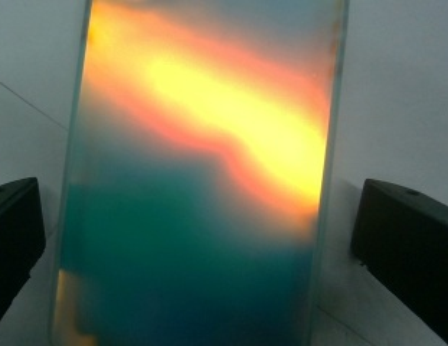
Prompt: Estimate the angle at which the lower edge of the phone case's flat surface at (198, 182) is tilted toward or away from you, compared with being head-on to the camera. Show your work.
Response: Normal (right, down, forward): [0.12, -0.03, -0.99]
Result: 0 degrees

